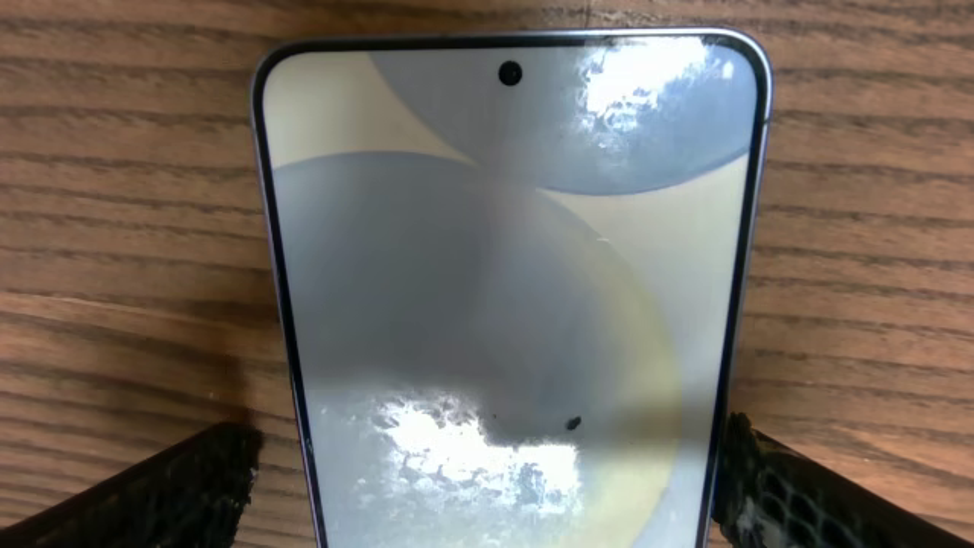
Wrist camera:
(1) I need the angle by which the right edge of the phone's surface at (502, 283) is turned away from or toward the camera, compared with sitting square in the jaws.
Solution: 1° away
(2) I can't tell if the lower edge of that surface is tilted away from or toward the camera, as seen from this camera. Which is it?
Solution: away
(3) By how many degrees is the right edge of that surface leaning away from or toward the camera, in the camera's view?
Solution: 2° away
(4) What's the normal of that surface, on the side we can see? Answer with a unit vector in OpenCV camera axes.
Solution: (0.01, 0.33, -0.94)
